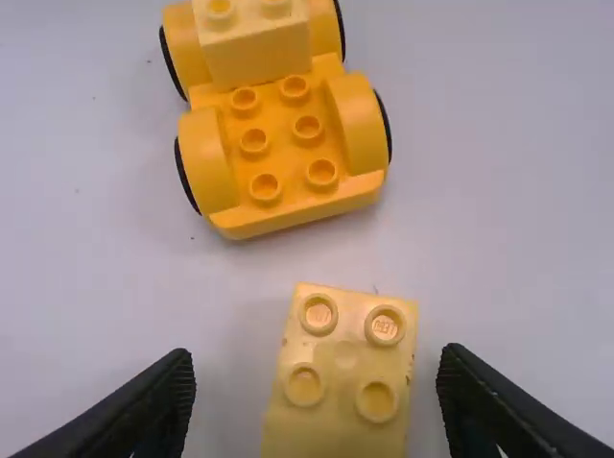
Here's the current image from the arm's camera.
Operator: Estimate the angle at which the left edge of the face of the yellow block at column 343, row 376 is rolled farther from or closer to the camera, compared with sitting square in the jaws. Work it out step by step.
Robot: Normal (right, down, forward): (-0.09, -0.35, -0.93)
Line between the fingertips: (1.00, -0.01, -0.03)
Result: 4 degrees farther.
